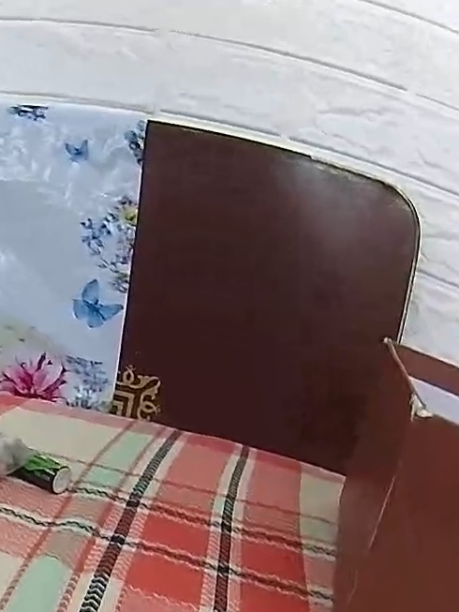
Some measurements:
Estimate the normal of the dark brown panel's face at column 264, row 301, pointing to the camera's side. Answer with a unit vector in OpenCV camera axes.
x=0.00, y=-0.02, z=-1.00
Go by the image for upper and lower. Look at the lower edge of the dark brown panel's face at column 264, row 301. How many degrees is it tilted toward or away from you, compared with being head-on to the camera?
Toward me by 2 degrees
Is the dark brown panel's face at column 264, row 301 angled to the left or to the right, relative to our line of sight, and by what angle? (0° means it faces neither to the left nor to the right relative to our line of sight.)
To the right by 3 degrees
